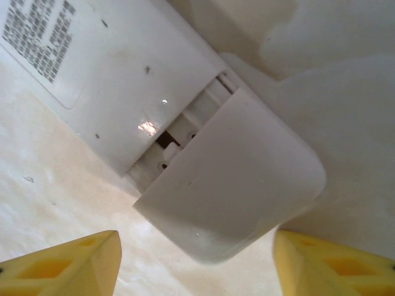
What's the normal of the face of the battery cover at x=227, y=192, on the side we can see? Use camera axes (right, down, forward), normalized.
x=-0.18, y=0.29, z=-0.94
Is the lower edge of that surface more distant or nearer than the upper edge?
more distant
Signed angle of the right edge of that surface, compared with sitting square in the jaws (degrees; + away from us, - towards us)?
-11
